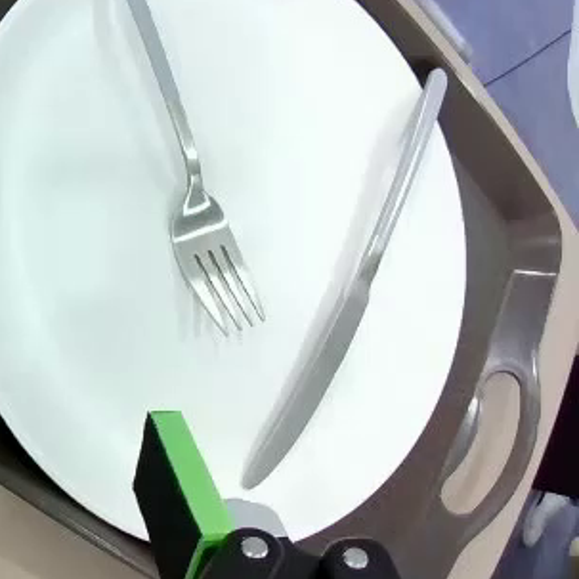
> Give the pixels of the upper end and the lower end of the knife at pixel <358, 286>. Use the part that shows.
<441, 70> and <251, 491>
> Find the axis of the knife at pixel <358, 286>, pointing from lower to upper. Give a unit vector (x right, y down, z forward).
[0.44, -0.84, 0.32]
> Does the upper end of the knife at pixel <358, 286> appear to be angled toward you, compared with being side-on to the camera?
No
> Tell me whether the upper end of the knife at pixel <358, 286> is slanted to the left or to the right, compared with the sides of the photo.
To the right
